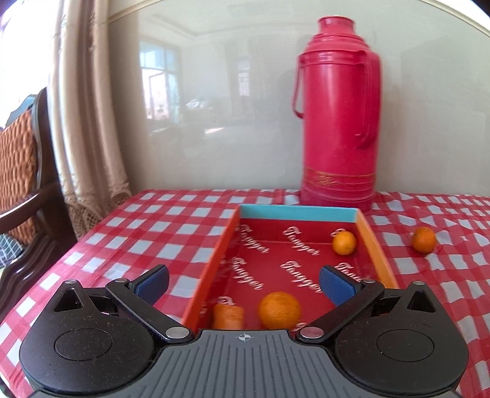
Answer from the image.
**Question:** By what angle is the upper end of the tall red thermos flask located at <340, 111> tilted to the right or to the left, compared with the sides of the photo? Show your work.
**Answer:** Ends: upper <332, 16>; lower <336, 208>
Result: 1° to the left

